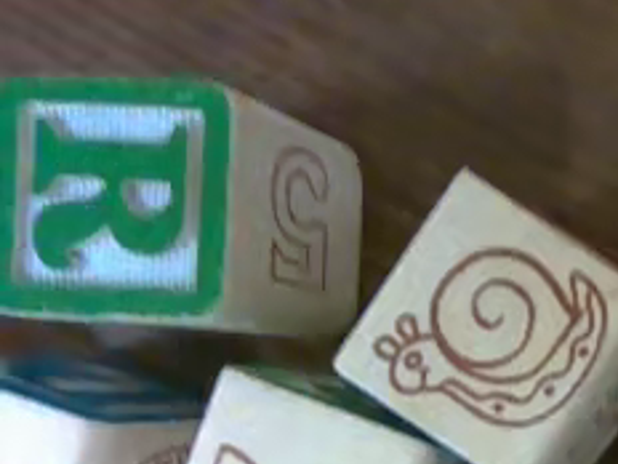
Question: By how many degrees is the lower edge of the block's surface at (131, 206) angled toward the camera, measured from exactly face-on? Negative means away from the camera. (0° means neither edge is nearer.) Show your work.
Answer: Normal (right, down, forward): [-0.51, -0.15, -0.85]
Result: 12

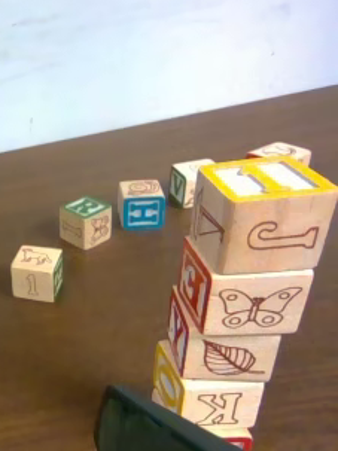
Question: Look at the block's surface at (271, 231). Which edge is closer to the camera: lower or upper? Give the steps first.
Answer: Normal (right, down, forward): [0.29, 0.50, -0.81]
Result: The upper edge

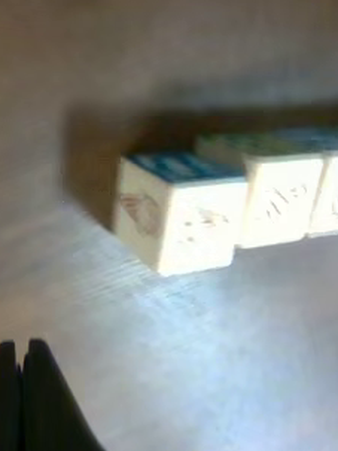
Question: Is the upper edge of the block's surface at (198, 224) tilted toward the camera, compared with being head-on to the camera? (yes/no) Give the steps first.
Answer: Normal (right, down, forward): [0.48, 0.44, -0.76]
Result: Yes

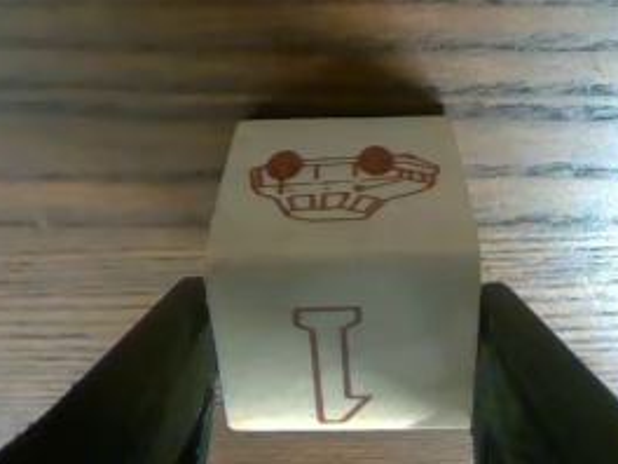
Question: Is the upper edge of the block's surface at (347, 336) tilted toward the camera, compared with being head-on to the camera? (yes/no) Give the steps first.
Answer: Normal (right, down, forward): [-0.05, 0.54, -0.84]
Result: Yes

